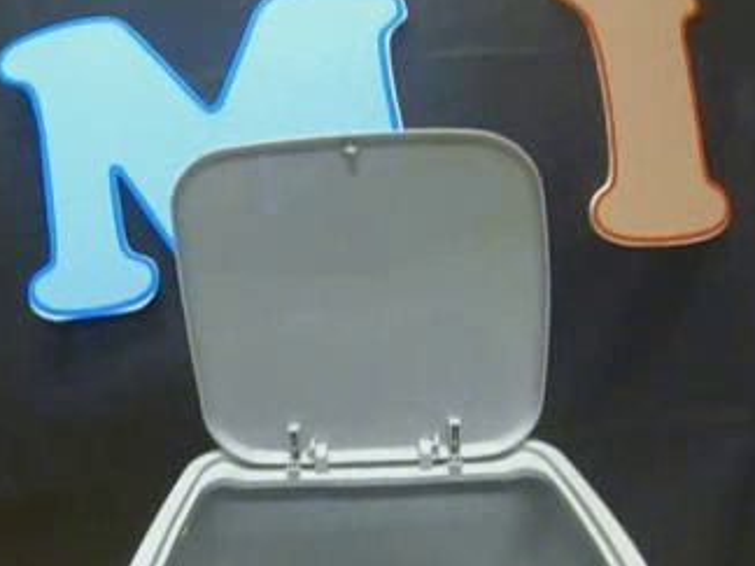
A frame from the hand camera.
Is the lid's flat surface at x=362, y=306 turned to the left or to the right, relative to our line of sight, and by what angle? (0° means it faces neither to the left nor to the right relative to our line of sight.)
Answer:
1° right
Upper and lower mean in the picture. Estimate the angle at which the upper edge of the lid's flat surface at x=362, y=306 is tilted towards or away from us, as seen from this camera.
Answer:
14° towards
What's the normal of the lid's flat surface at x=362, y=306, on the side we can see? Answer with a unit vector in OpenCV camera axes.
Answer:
x=0.04, y=0.20, z=-0.98
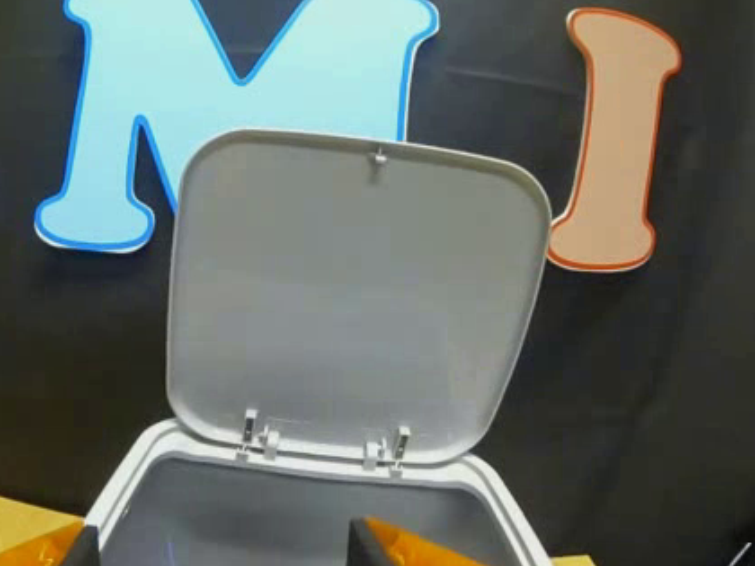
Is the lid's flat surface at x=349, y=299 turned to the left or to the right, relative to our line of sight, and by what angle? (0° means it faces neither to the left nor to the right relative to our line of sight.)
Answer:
3° right
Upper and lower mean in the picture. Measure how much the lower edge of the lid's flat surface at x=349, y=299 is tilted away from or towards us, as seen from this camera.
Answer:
20° away
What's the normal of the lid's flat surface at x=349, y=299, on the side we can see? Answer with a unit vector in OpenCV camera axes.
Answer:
x=0.10, y=0.31, z=-0.95
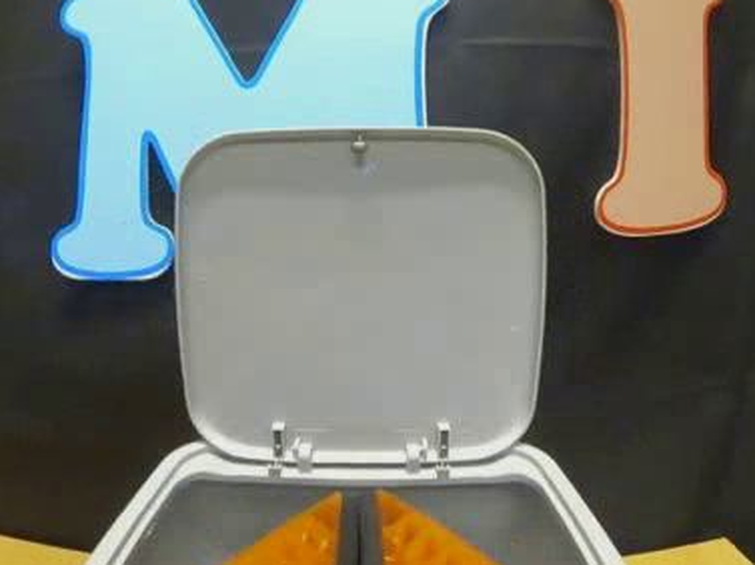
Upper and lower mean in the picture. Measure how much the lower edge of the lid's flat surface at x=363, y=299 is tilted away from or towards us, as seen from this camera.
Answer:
19° away
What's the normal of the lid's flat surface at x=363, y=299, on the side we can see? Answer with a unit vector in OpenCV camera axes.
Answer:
x=0.00, y=0.30, z=-0.95
